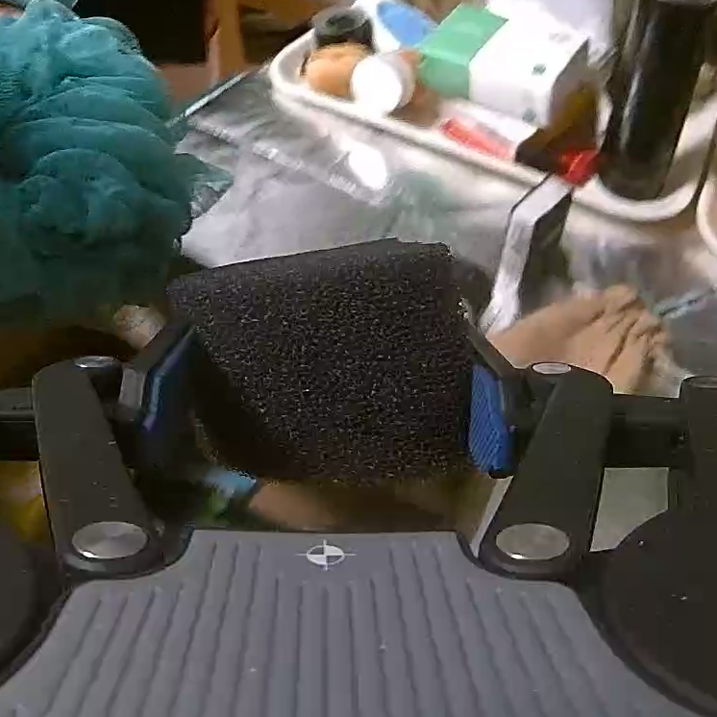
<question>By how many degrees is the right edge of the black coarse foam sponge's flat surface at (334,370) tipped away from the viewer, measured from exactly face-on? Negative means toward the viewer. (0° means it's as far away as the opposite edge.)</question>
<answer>-8</answer>
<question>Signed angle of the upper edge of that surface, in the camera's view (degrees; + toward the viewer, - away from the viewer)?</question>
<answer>2</answer>
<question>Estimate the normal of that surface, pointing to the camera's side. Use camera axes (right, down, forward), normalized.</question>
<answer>[-0.11, 0.02, -0.99]</answer>
